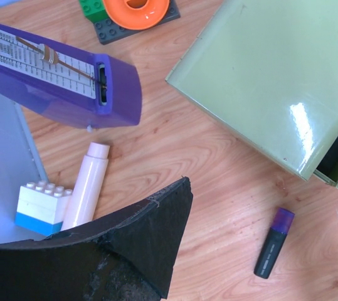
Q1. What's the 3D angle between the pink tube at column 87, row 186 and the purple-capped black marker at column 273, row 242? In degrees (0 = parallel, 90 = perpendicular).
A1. 7 degrees

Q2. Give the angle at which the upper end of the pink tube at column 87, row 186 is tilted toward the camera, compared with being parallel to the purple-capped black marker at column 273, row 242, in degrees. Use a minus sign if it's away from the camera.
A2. -6

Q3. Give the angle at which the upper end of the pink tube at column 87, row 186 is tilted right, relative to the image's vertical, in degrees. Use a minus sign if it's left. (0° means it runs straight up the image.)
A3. 16

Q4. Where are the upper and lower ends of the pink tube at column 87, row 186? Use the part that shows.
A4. column 100, row 143 and column 74, row 231

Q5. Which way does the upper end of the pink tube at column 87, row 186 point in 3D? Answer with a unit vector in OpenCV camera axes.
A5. [0.26, -0.96, -0.04]

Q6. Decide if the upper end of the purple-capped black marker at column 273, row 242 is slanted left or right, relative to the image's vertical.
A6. right

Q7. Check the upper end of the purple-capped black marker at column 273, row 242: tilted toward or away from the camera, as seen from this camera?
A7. toward

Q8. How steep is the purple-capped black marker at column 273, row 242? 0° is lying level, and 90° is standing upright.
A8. 2 degrees

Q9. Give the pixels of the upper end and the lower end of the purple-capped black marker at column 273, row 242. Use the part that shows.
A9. column 287, row 210 and column 259, row 276

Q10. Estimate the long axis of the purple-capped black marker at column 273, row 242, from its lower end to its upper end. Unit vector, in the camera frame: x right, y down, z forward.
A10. [0.36, -0.93, -0.12]

